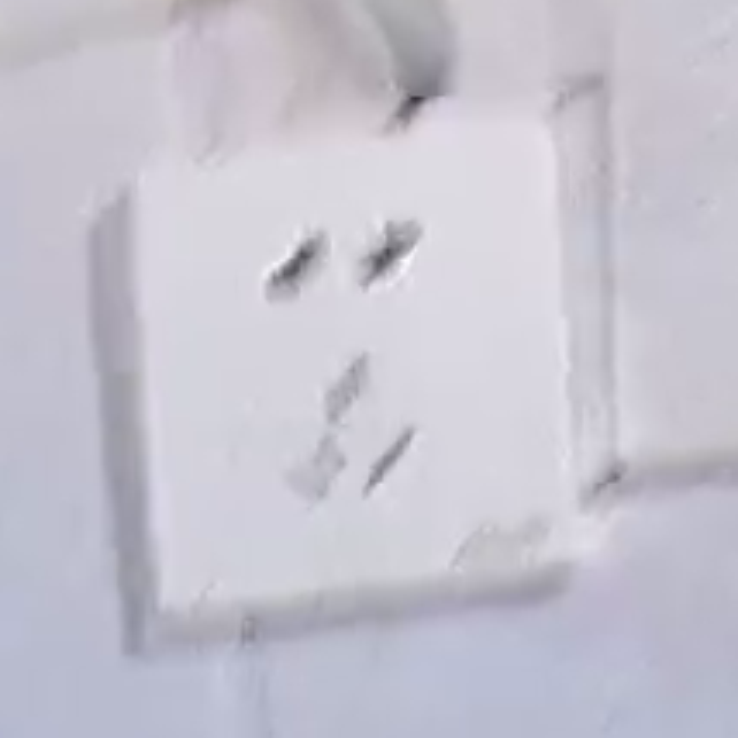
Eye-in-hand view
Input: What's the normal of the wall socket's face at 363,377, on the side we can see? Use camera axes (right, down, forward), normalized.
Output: x=-0.39, y=-0.03, z=-0.92
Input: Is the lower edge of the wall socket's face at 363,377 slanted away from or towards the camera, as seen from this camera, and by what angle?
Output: Towards the camera by 2°
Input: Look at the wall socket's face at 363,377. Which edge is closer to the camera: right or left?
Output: The right edge
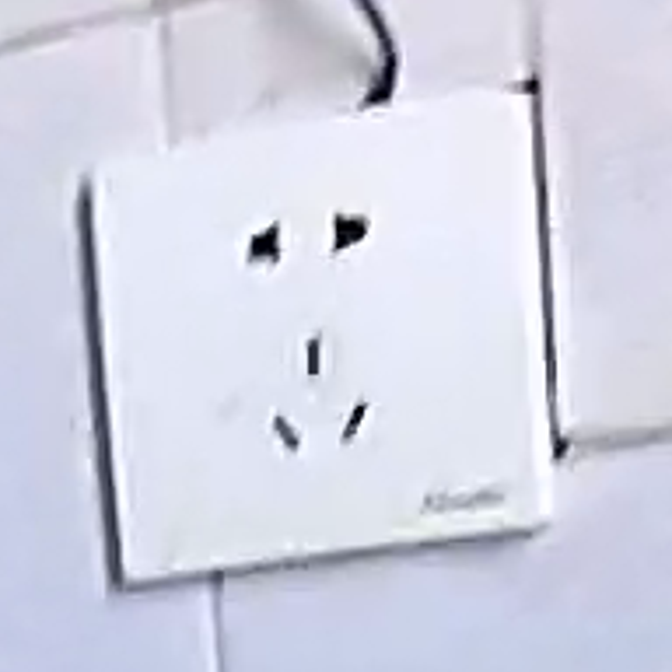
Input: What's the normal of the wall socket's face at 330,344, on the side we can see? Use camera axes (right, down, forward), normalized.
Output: x=-0.40, y=-0.08, z=-0.91
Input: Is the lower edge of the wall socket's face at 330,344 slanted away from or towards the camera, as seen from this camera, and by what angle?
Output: Towards the camera by 5°
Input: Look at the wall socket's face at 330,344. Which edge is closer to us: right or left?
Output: The right edge
